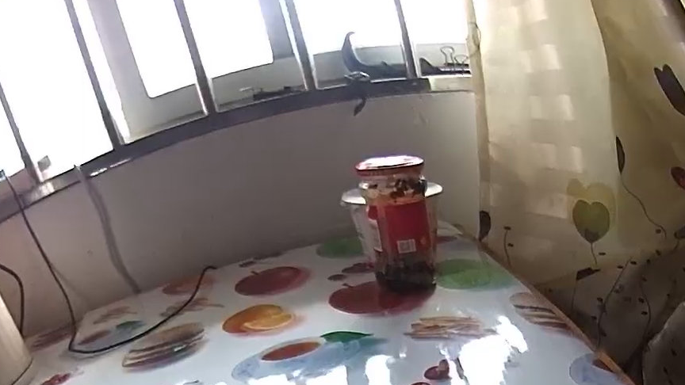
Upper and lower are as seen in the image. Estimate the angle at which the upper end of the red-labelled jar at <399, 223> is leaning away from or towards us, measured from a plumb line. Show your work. Ends: upper <385, 156>; lower <411, 290>
Axis, lower to upper (right, down, forward): x=-0.22, y=-0.96, z=-0.20
Up: x=-0.18, y=-0.96, z=-0.20
Result: 0°
